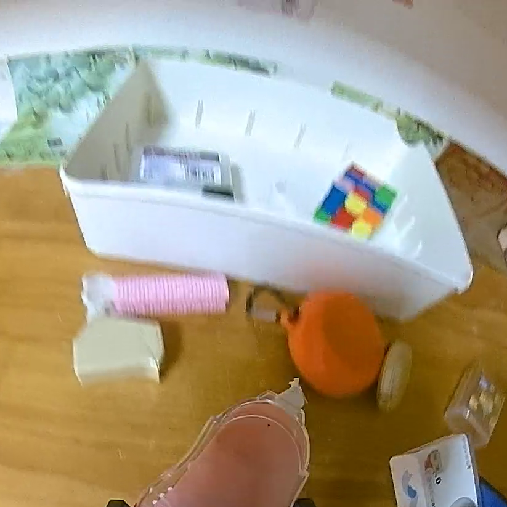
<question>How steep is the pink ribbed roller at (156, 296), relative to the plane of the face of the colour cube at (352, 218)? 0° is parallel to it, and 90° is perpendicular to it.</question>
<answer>45°</answer>
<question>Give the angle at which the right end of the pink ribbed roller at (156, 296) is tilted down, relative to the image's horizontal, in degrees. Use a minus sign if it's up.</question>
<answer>-2</answer>
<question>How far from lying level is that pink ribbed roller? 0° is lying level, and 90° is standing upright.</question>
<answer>4°</answer>
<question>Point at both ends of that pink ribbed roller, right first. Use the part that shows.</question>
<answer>(229, 295) and (84, 299)</answer>
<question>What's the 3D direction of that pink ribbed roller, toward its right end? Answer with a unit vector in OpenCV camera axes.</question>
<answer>x=0.93, y=0.05, z=0.36</answer>
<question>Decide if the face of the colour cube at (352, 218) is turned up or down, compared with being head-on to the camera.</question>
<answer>down</answer>
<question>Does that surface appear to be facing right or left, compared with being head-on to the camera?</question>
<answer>left</answer>
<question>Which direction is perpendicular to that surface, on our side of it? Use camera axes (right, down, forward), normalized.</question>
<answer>x=-0.53, y=0.54, z=-0.65</answer>
